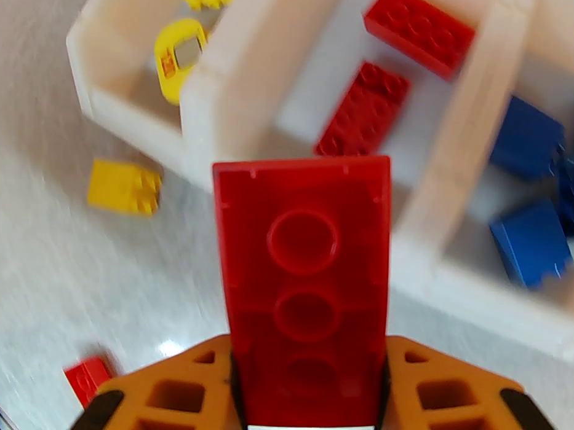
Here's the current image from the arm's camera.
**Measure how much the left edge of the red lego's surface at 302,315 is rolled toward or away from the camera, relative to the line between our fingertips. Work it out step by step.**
Normal (right, down, forward): (-0.06, 0.21, -0.98)
Line between the fingertips: (1.00, 0.00, -0.04)
Result: 1 degree away

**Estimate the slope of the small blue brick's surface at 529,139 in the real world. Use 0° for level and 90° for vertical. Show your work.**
Normal (right, down, forward): (-0.27, -0.06, -0.96)
Up: (-0.27, -0.06, -0.96)
Result: 0 degrees

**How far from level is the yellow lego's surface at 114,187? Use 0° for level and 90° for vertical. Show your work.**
Normal (right, down, forward): (-0.27, -0.04, -0.96)
Up: (-0.27, -0.06, -0.96)
Result: 1 degree

